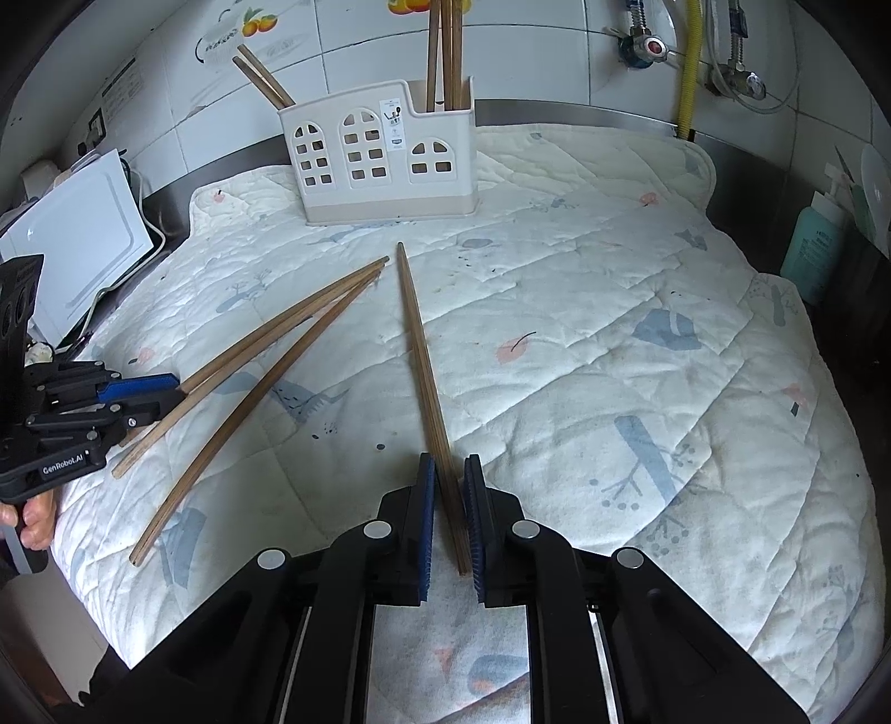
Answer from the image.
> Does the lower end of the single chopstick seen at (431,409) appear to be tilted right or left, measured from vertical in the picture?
Right
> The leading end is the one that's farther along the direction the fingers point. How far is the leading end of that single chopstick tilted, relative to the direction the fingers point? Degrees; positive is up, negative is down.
31
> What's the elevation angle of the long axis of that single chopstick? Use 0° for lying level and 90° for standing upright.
1°
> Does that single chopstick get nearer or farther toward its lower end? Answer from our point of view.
Nearer
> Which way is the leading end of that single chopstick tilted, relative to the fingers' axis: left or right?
Left
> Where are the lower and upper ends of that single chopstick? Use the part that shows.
(468,574) and (397,242)
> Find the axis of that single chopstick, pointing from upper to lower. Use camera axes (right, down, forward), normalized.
x=0.19, y=0.67, z=-0.72
